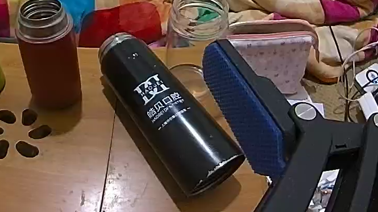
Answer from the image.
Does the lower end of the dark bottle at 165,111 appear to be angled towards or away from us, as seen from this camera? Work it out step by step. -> Ends: lower 221,182; upper 110,37
Axis, upper to lower (right, down, forward): x=0.58, y=0.69, z=-0.43
Result: towards
